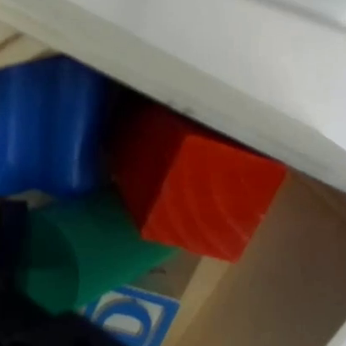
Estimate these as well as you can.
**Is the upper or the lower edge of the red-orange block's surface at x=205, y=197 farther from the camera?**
lower

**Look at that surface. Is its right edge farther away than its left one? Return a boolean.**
true

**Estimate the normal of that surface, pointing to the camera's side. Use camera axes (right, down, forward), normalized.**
(0.29, 0.41, -0.87)

